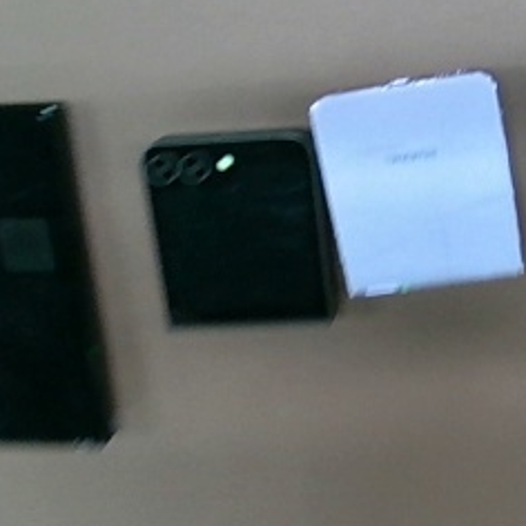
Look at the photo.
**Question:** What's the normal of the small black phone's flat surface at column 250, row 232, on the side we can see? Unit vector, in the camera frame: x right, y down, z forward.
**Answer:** x=-0.20, y=0.33, z=-0.92

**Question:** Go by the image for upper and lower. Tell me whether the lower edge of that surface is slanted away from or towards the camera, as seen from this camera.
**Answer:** away

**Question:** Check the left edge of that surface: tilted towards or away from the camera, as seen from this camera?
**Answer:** away

